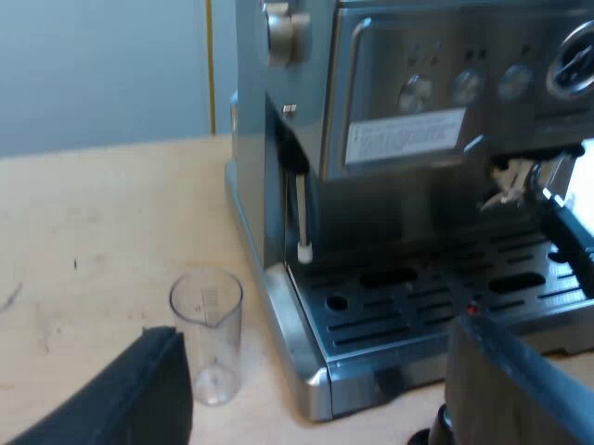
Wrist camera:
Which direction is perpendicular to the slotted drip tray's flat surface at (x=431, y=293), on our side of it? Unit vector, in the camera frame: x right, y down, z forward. [0.05, -0.76, -0.65]
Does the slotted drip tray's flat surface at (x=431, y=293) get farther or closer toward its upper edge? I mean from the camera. farther
